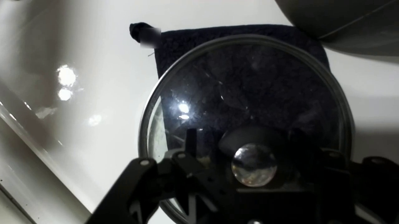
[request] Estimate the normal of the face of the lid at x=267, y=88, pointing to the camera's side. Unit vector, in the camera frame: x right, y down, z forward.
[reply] [0.02, 0.05, -1.00]
